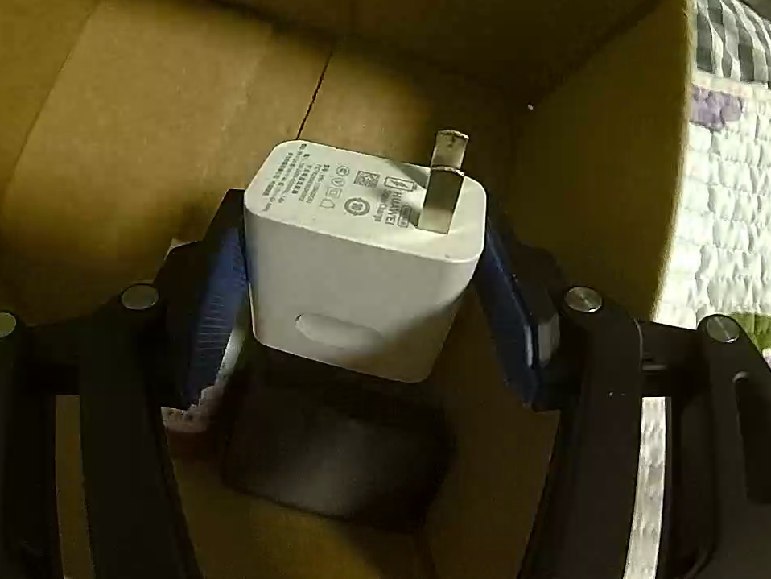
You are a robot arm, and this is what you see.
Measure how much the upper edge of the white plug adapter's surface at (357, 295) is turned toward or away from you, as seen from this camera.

51 deg toward me

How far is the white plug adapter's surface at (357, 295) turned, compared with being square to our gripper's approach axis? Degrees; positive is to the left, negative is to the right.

10

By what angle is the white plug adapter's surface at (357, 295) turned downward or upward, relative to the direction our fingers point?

11 deg downward

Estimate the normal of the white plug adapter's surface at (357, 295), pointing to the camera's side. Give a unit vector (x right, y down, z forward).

[-0.13, 0.76, -0.63]

